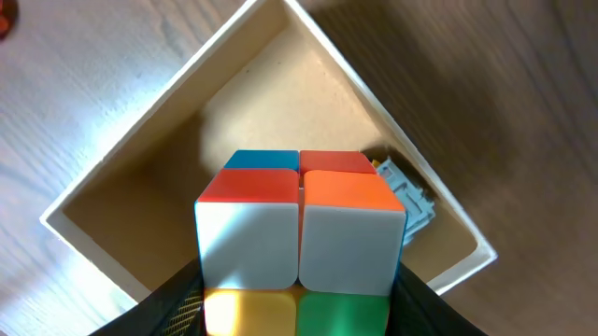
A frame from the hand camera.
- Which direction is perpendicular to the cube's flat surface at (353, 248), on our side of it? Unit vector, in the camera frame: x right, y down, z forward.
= x=-0.02, y=0.30, z=-0.95
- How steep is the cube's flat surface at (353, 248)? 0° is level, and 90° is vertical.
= 2°
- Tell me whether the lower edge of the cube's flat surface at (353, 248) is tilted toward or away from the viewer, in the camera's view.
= away
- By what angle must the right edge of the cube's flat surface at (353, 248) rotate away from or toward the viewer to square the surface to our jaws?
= turn it away from the viewer by 1°
